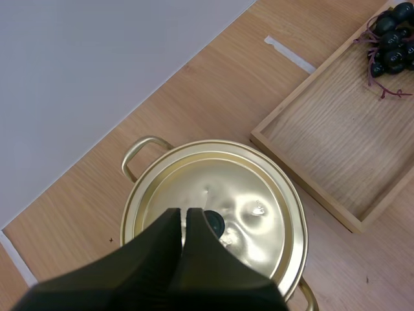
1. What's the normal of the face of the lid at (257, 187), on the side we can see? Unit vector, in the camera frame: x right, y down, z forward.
(-0.14, -0.26, -0.95)
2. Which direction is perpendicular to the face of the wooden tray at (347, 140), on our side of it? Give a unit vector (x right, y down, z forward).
(-0.14, -0.27, -0.95)
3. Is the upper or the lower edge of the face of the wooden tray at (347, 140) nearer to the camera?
Lower
